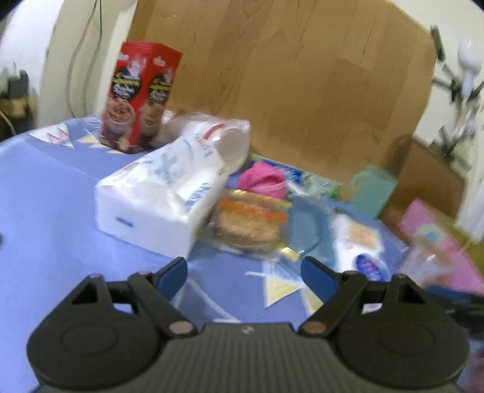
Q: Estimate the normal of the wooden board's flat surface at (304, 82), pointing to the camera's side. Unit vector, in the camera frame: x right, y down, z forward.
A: [-0.10, 0.43, -0.90]
